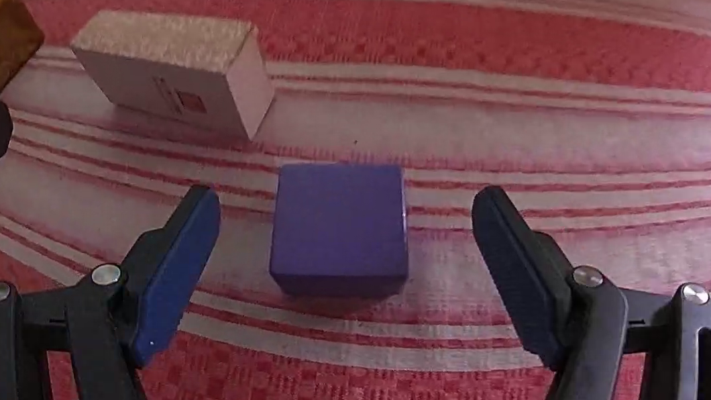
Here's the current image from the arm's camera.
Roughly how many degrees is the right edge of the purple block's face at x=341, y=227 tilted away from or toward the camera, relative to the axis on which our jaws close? 3° toward.
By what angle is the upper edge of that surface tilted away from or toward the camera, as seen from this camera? 23° away.
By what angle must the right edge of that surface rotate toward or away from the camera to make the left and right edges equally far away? Turn it 3° away from the camera.
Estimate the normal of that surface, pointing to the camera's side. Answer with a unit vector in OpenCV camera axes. (-0.02, -0.44, -0.90)
